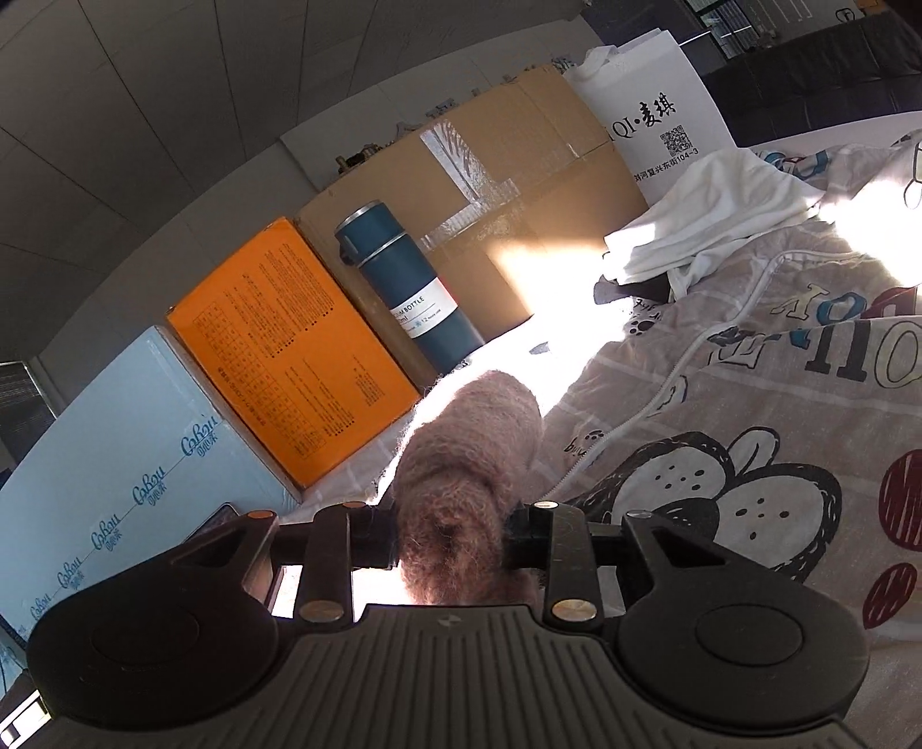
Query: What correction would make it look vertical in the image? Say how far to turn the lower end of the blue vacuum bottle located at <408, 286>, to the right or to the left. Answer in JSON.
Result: {"turn": "left", "degrees": 38}
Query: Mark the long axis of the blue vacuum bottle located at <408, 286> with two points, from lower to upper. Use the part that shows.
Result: <465, 360> and <351, 214>
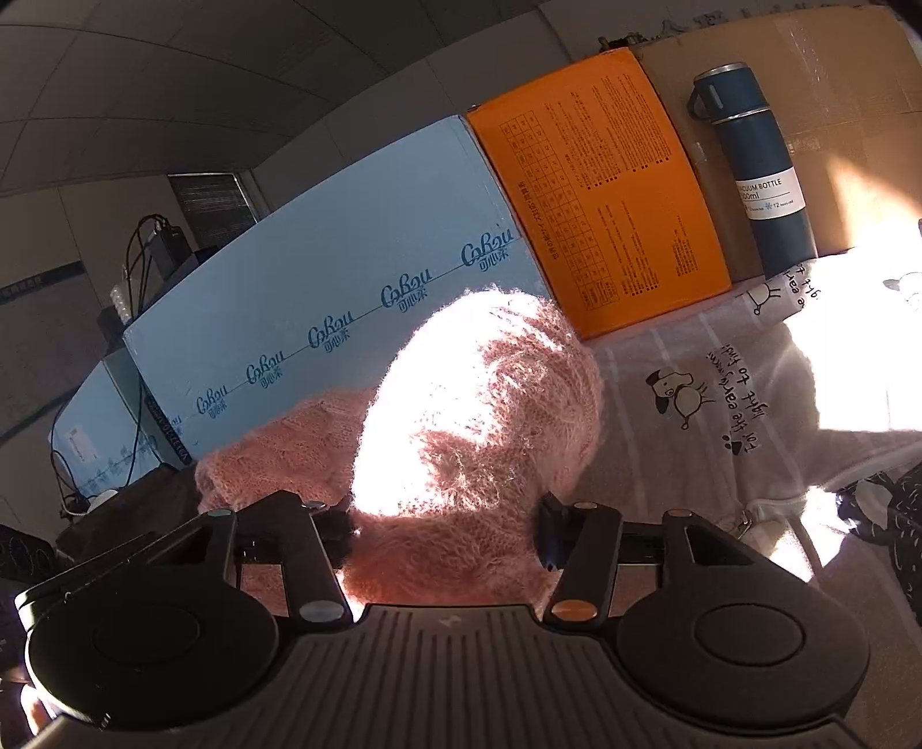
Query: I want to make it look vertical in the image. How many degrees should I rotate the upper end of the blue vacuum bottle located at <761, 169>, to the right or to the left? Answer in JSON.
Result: {"turn": "right", "degrees": 18}
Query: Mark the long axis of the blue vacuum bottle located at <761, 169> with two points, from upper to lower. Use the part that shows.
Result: <719, 66> and <789, 276>
